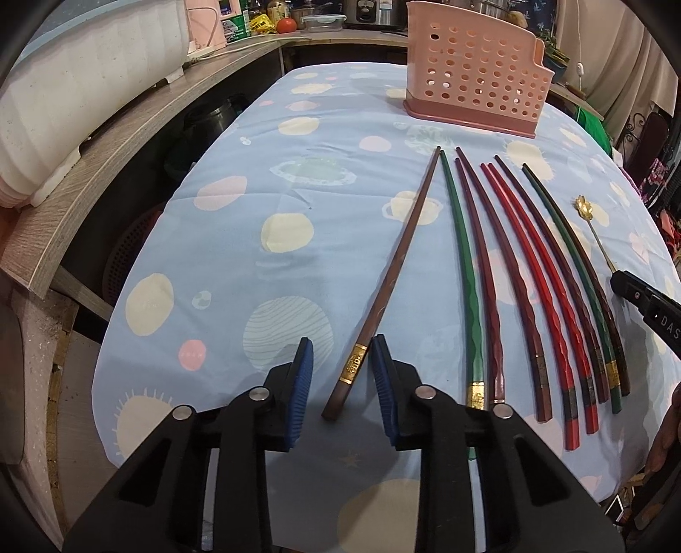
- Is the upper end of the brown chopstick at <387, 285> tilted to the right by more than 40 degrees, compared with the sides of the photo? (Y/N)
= N
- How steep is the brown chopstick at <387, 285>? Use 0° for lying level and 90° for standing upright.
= 0 degrees
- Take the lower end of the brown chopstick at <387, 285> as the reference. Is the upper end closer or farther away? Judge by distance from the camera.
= farther away
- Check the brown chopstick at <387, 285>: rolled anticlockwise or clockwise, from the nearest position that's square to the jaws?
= clockwise
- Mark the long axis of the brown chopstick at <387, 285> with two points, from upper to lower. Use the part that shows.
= <438, 146> and <326, 421>
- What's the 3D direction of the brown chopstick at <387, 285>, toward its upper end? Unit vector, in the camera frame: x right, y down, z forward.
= (0.41, -0.79, 0.45)
